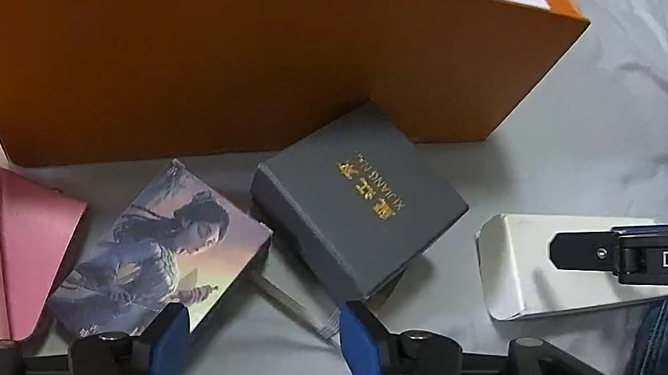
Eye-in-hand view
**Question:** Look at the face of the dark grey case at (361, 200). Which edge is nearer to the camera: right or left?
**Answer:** left

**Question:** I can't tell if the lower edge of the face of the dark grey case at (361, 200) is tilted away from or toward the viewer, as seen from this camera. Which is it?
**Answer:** toward

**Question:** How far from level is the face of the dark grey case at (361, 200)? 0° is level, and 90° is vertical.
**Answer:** 3 degrees

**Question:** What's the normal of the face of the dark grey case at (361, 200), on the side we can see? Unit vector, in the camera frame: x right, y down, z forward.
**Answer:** (0.29, -0.49, -0.82)

